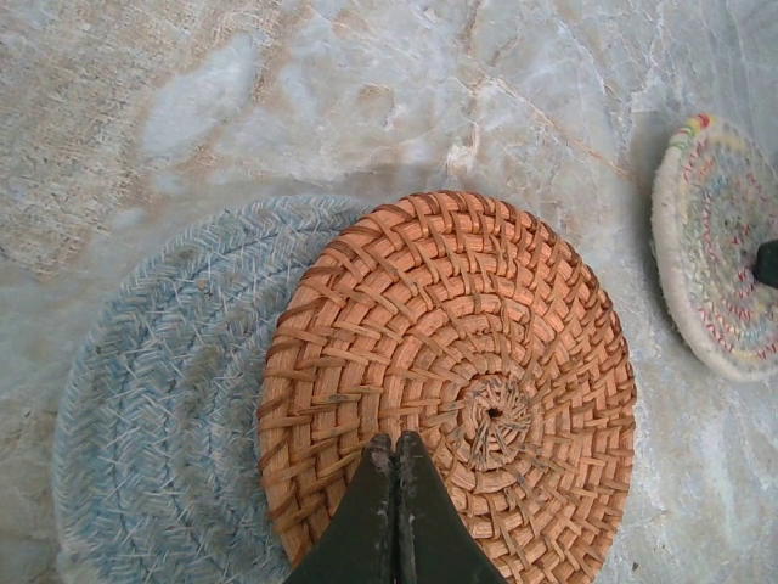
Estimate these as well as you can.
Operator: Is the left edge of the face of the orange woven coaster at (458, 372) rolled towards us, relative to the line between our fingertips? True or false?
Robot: true
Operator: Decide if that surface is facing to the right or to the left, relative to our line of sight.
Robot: right
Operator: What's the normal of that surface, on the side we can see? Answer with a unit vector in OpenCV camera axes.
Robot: (0.48, -0.10, -0.87)
